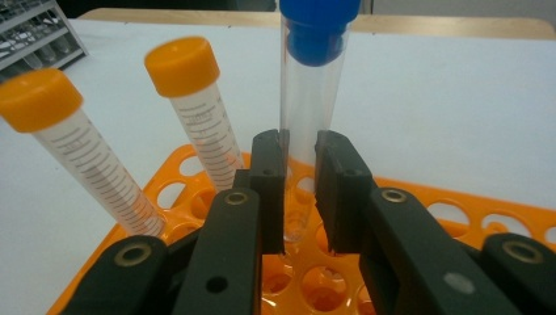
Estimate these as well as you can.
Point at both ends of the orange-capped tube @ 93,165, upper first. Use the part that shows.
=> 15,77 and 156,236
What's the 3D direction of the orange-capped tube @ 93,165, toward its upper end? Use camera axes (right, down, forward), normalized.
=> (-0.12, -0.68, -0.72)
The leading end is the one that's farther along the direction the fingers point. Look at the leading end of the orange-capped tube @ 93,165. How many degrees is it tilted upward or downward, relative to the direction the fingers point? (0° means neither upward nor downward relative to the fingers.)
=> Downward by 62 degrees.
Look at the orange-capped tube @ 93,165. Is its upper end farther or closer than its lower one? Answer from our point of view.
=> Closer.
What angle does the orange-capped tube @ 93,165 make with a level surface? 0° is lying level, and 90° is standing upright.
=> 88 degrees.
